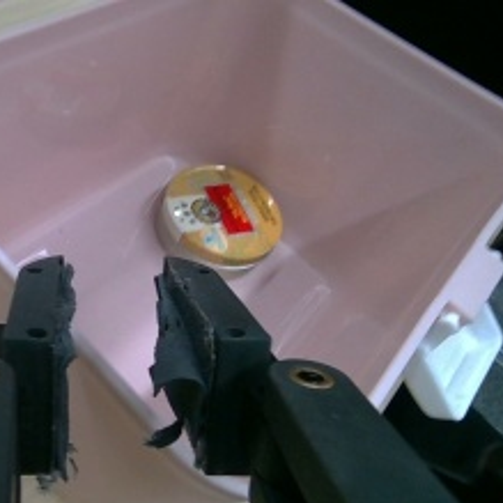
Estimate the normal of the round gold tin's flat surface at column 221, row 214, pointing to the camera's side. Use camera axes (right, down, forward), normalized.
x=0.41, y=-0.54, z=-0.73
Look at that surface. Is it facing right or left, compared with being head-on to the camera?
Right.
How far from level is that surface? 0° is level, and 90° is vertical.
3°.
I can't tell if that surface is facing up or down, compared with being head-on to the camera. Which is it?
Up.
